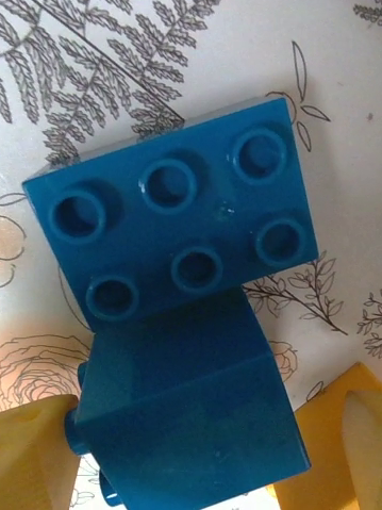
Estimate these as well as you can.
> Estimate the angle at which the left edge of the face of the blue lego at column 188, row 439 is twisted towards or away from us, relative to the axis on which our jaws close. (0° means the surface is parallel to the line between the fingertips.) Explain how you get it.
Normal (right, down, forward): x=0.10, y=0.34, z=-0.94
Line between the fingertips: x=1.00, y=-0.02, z=-0.04
Result: towards by 7°
